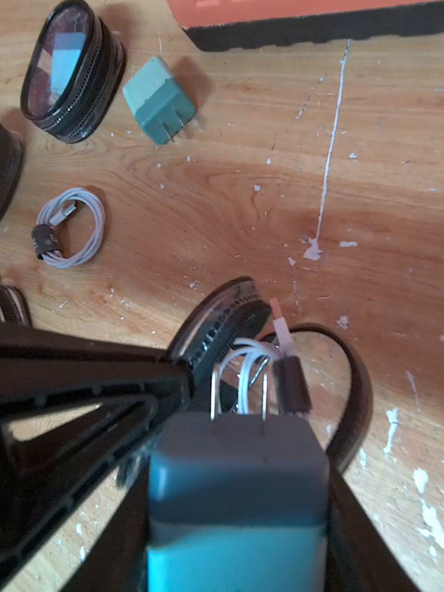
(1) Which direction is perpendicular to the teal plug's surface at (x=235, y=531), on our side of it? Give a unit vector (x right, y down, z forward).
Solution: x=-0.04, y=0.02, z=-1.00
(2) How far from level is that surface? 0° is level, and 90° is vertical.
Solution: 26 degrees
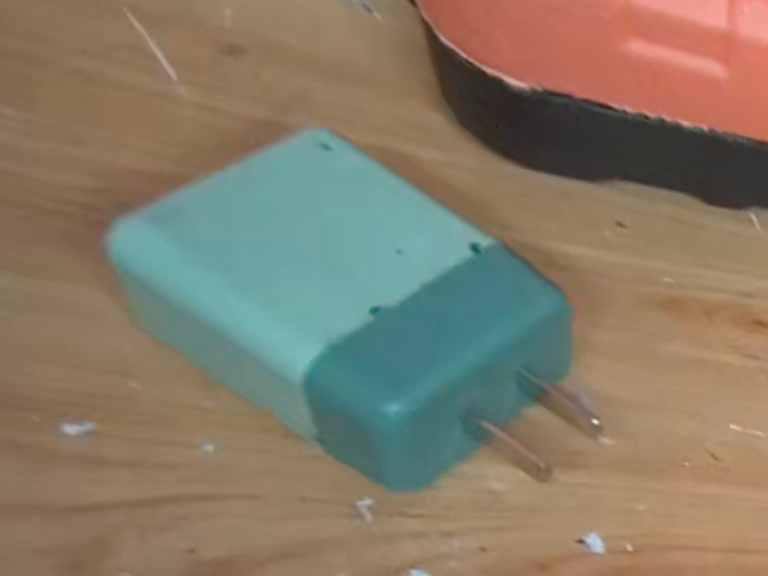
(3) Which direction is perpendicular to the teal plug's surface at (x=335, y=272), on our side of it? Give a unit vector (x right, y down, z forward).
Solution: x=-0.05, y=-0.61, z=-0.79
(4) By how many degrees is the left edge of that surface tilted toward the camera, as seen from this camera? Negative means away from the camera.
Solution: -5
